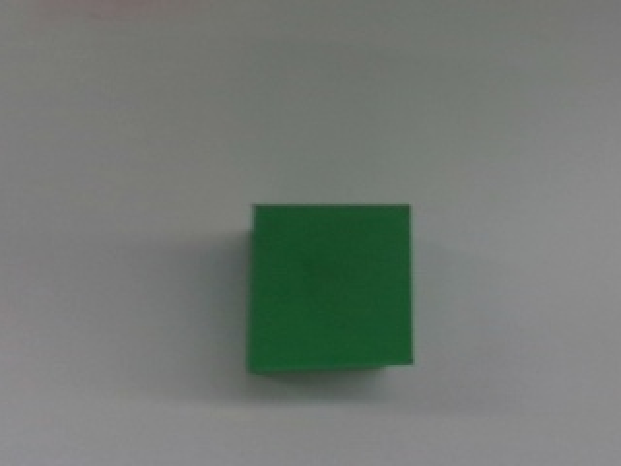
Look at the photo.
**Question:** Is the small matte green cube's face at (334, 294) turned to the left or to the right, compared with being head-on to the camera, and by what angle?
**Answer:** right by 4 deg

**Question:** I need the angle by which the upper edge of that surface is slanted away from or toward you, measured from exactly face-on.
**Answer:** 0 deg

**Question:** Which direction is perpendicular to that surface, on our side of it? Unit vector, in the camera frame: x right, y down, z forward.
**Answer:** x=0.05, y=-0.07, z=-1.00

